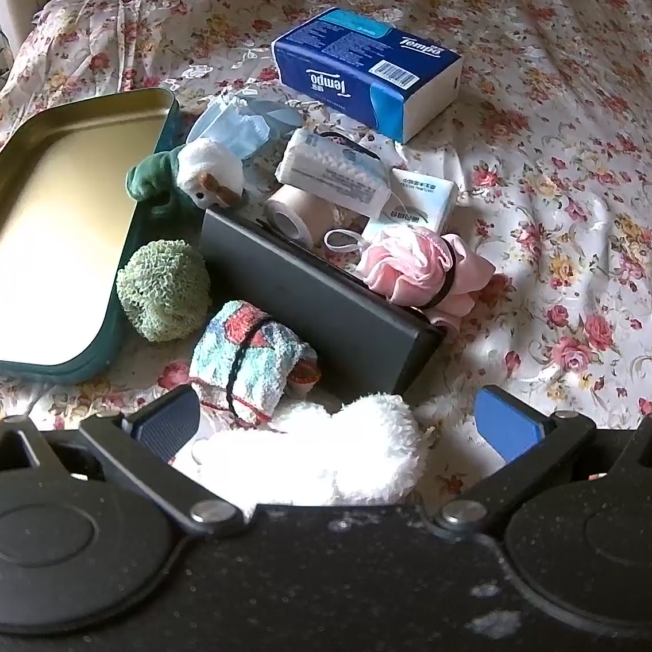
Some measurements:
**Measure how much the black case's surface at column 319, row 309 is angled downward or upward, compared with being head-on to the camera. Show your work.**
Normal (right, down, forward): (-0.53, 0.18, -0.83)
Result: 10 deg down

